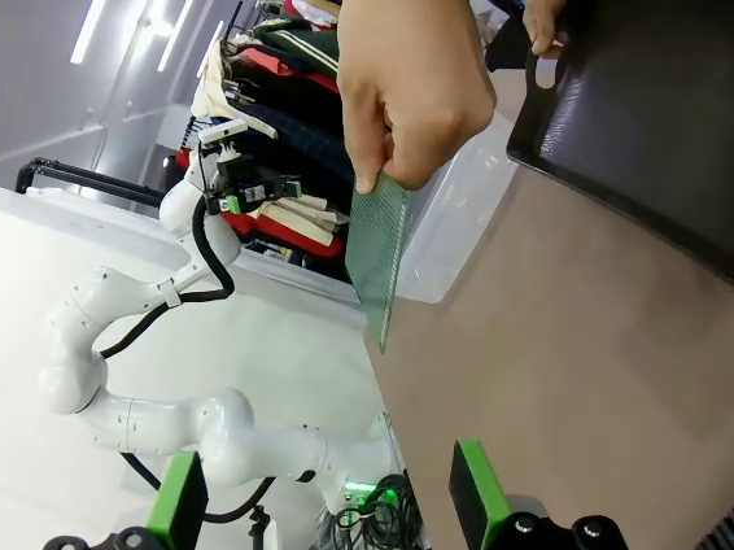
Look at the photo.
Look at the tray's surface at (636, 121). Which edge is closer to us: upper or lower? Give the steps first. Normal (right, down, forward): [-0.91, -0.27, -0.30]
Result: The lower edge.
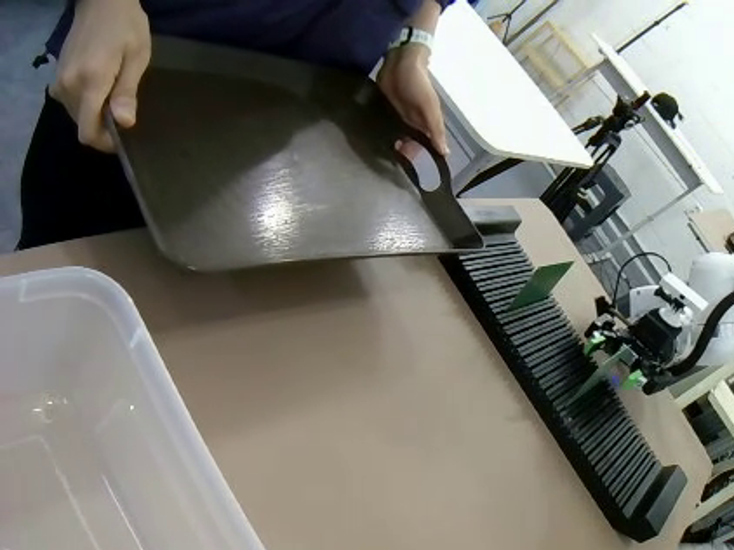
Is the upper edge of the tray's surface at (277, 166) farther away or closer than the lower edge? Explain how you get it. Normal (right, down, forward): [0.61, -0.55, -0.58]
Result: Farther away.
